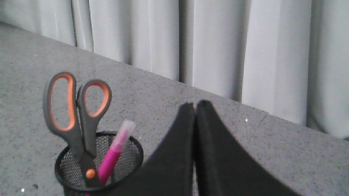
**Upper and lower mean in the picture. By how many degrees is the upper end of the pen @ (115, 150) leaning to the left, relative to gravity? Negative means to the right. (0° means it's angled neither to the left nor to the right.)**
-33

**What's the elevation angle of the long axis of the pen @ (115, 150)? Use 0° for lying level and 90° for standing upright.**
50 degrees

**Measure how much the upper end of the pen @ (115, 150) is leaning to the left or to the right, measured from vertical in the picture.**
Right by 28 degrees

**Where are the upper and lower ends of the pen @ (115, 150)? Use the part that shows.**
(130, 121) and (98, 183)

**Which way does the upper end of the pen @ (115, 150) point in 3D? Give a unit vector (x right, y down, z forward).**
(0.44, -0.90, 0.03)

